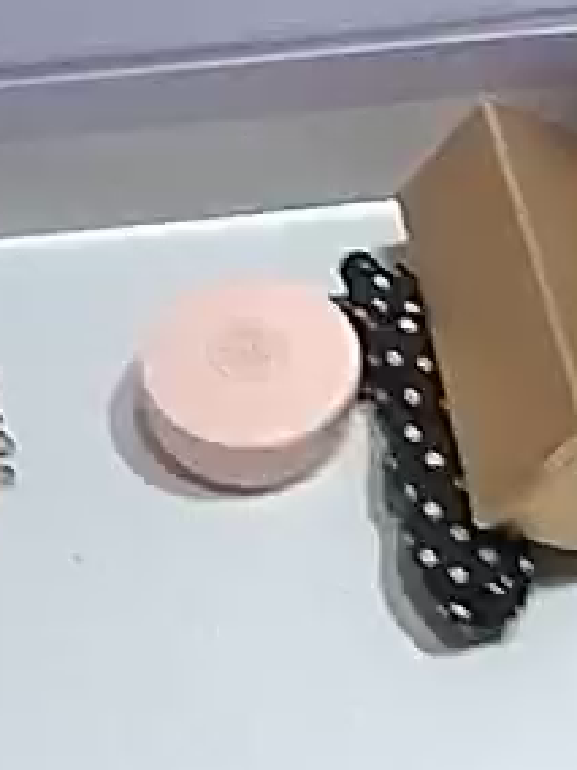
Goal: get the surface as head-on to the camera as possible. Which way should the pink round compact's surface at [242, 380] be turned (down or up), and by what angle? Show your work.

Normal (right, down, forward): (0.01, -0.56, -0.83)
Result: Turn it down by 35 degrees.

